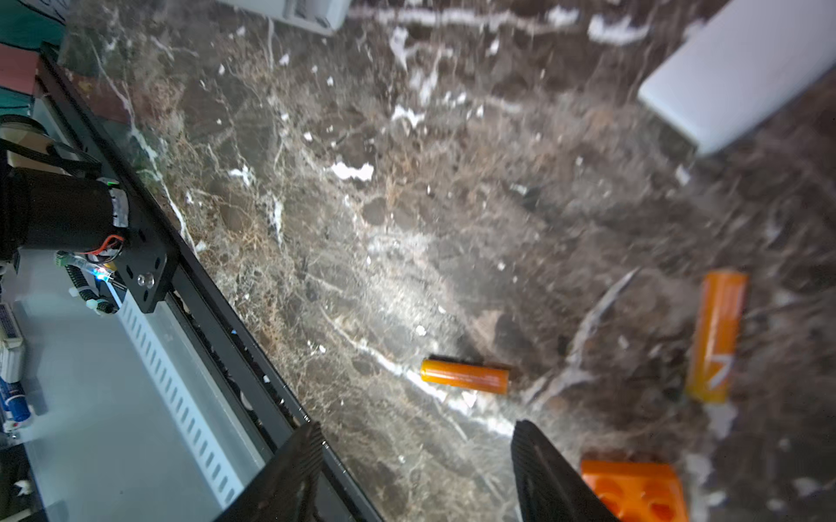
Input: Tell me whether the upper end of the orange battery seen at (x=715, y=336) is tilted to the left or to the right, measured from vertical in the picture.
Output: to the right
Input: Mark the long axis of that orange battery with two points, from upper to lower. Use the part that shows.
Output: (x=726, y=270) and (x=704, y=402)
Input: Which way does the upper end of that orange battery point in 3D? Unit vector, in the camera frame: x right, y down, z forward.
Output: [0.12, -0.99, -0.02]
